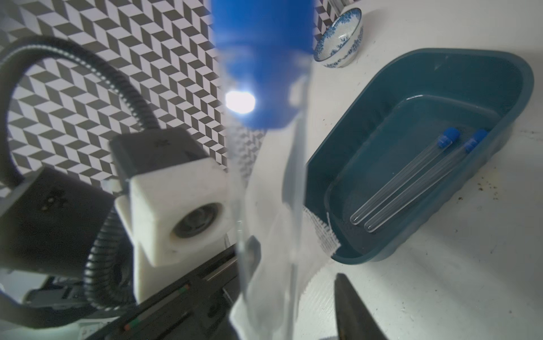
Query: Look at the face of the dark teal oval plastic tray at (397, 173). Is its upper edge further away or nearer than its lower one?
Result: Further away
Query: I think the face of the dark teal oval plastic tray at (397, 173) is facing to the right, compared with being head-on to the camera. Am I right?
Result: No
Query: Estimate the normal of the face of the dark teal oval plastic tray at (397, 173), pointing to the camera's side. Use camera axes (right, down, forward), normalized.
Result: x=-0.71, y=-0.42, z=-0.56
